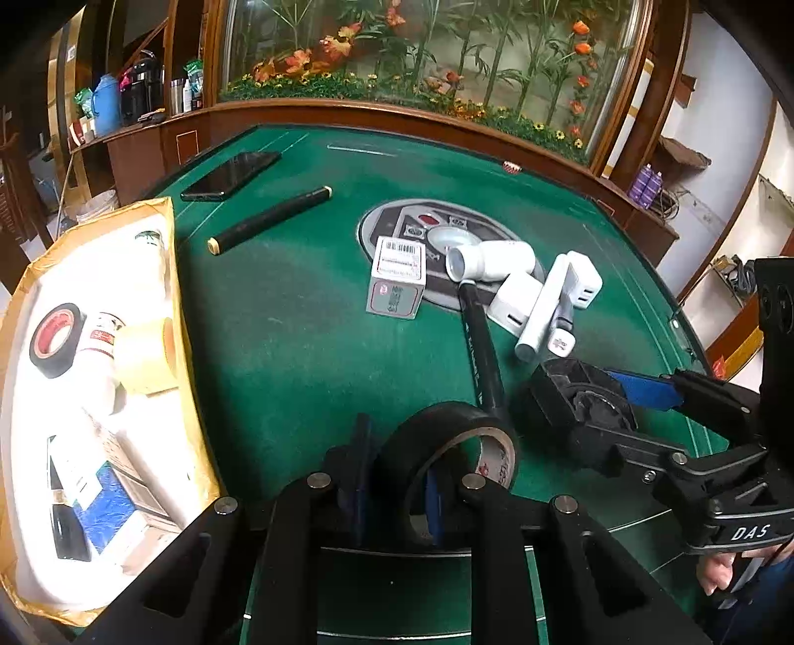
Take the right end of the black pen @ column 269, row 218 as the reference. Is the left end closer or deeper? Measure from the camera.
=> Closer
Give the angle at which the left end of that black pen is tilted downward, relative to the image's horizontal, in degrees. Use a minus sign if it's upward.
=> 26
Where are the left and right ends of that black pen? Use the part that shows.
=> column 208, row 250 and column 332, row 190
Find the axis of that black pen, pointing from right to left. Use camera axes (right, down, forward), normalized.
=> x=-0.55, y=0.55, z=-0.62
